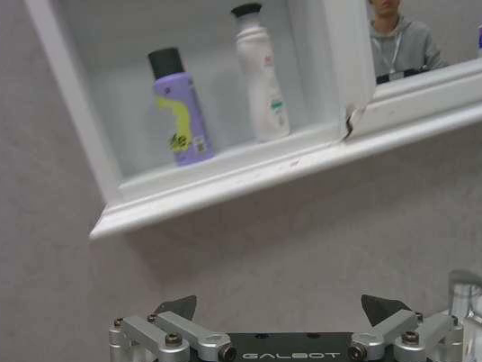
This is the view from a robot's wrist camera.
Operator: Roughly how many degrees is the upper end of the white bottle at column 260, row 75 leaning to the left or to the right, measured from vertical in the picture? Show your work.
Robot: Ends: upper column 245, row 3; lower column 274, row 139
Result: 12 degrees left
